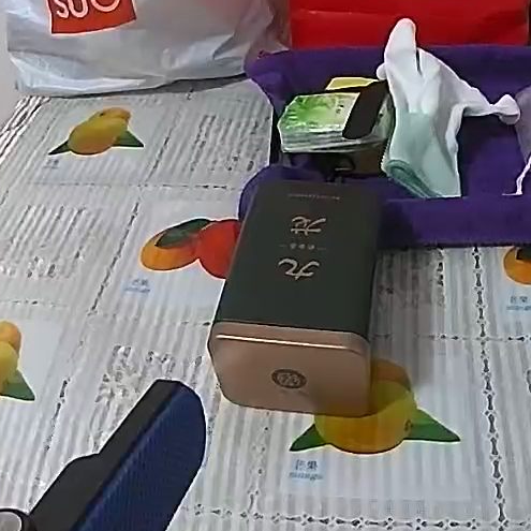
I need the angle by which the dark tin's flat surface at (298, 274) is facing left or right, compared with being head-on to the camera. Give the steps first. Normal (right, down, forward): x=-0.12, y=-0.68, z=-0.72
Result: 6 deg left.
